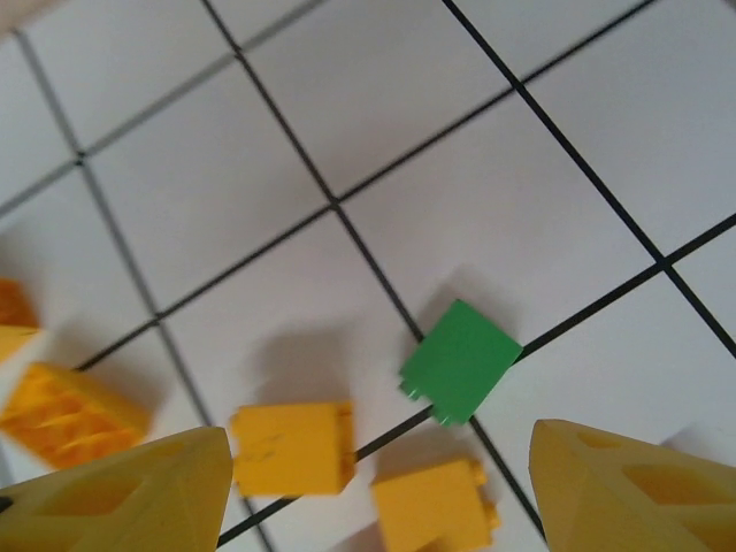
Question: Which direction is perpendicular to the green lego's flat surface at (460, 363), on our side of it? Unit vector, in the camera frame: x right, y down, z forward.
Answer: x=-0.16, y=-0.18, z=-0.97

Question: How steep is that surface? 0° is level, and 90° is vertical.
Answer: 1°

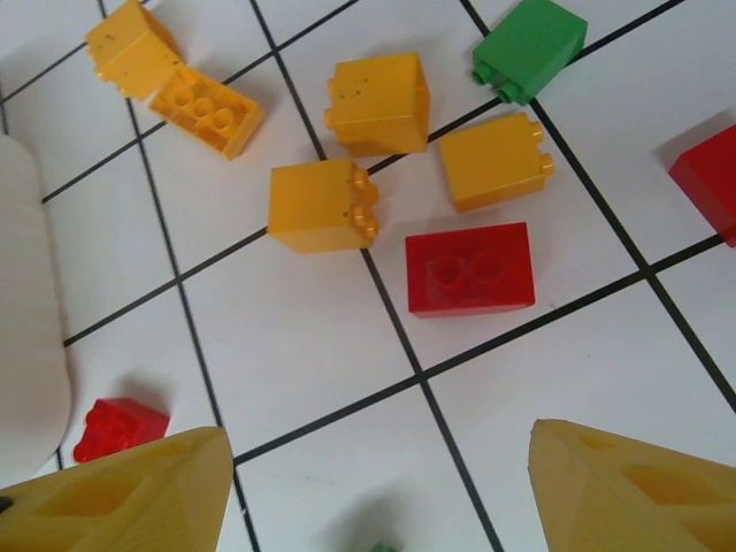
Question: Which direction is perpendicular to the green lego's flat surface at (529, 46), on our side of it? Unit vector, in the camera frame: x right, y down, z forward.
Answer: x=-0.30, y=-0.21, z=-0.93

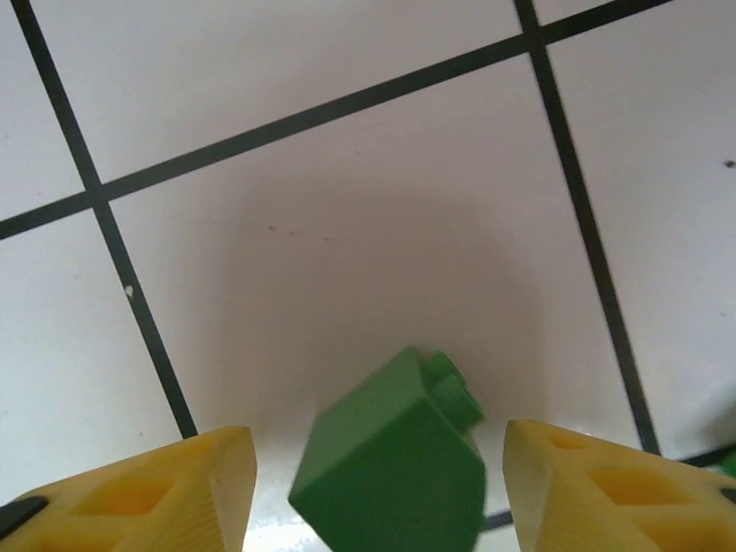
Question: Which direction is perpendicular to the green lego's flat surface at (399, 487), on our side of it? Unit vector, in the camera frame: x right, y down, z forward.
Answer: x=0.04, y=0.06, z=-1.00

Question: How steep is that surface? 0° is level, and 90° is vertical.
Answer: 5°

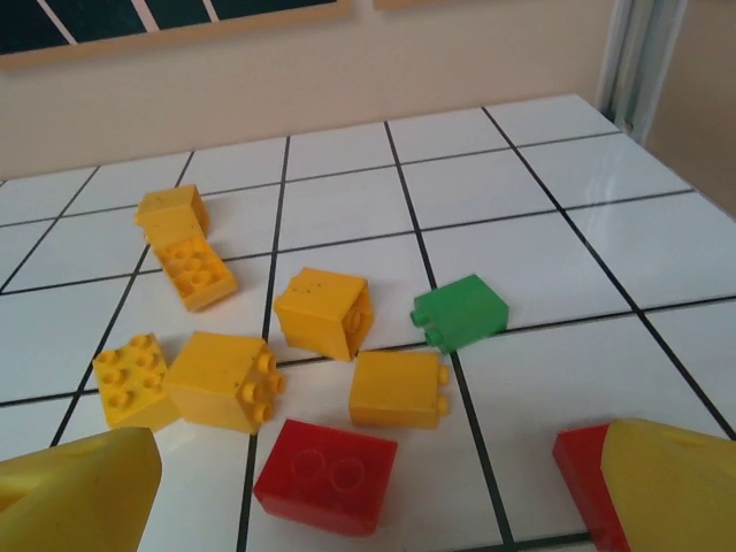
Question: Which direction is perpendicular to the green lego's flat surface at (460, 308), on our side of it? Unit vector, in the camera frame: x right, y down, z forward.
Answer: x=-0.13, y=-0.75, z=-0.65

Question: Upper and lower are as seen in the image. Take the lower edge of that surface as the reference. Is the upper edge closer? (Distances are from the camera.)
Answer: no

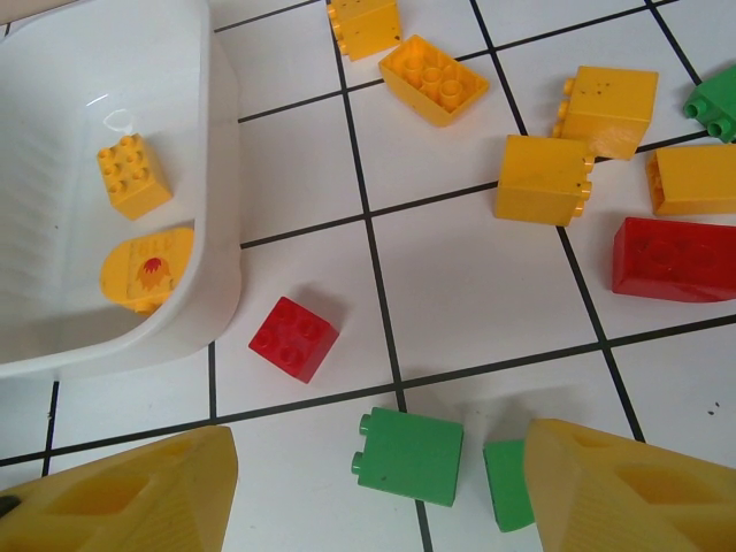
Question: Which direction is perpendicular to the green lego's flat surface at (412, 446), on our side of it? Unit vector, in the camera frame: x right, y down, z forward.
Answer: x=-0.23, y=-0.40, z=-0.89

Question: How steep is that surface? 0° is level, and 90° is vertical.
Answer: 3°

